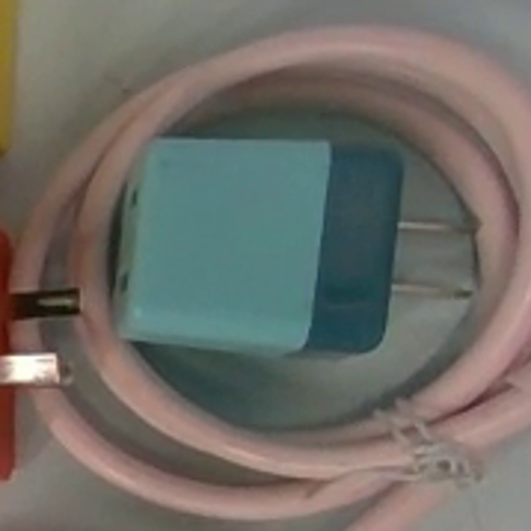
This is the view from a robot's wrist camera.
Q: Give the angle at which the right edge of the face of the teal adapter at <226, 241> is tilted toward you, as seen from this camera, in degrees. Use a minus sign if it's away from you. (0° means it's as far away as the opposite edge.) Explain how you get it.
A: Normal (right, down, forward): [0.14, -0.18, -0.97]
Result: -7
